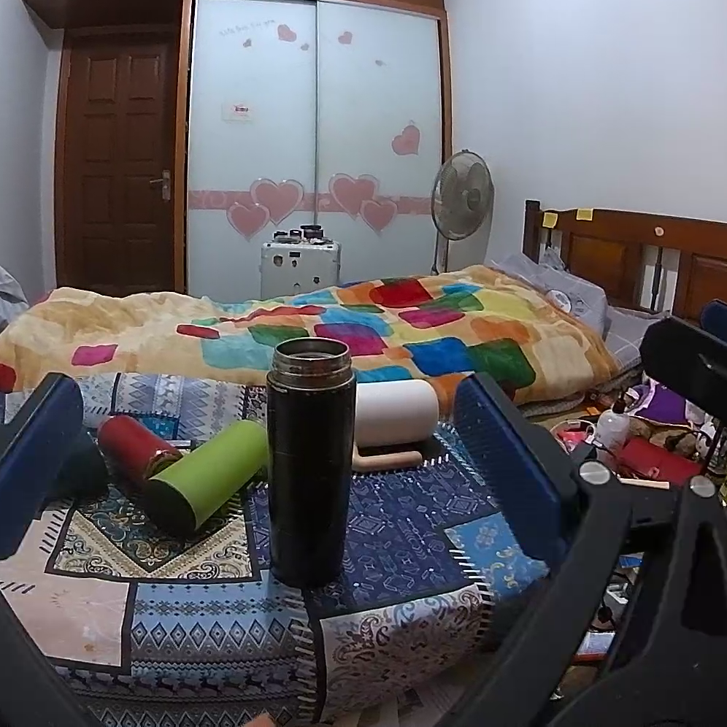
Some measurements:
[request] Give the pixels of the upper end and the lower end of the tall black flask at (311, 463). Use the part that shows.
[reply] (309, 337) and (310, 587)
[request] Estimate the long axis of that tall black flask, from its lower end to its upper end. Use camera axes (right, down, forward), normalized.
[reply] (0.00, -0.95, -0.31)
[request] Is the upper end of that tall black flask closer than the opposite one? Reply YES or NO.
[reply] YES
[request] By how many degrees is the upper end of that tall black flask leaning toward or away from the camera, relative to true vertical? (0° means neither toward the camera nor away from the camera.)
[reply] 1° away
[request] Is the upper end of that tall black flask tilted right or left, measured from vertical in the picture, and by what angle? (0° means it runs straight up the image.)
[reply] 0°
